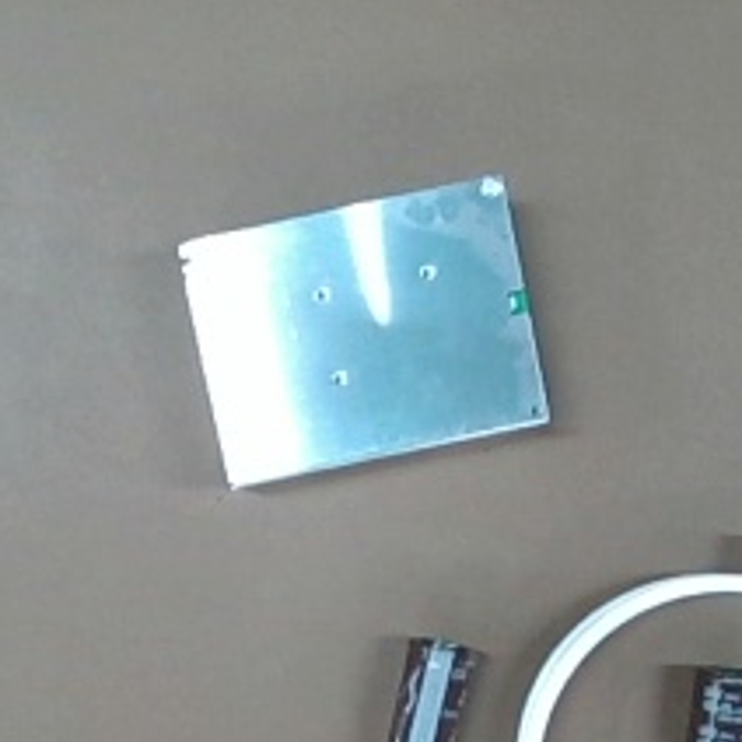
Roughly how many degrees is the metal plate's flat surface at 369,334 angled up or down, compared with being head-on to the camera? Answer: 4° up.
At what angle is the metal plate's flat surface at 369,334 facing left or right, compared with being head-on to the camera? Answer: 1° right.
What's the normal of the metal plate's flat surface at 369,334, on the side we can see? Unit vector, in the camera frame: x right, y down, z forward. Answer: [0.01, -0.04, -1.00]
